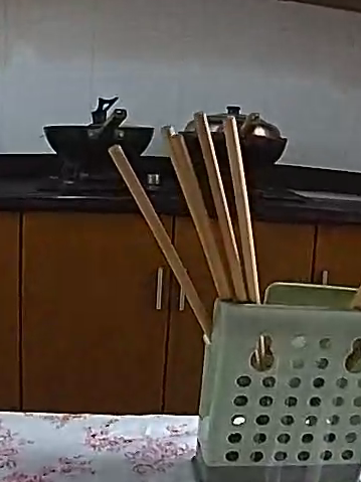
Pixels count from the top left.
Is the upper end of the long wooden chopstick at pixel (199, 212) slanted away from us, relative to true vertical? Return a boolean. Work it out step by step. Ends: upper (169, 126); lower (227, 298)
Axis, lower to upper (right, down, forward): x=-0.29, y=-0.82, z=-0.48
Up: x=0.07, y=-0.99, z=-0.13
Result: False
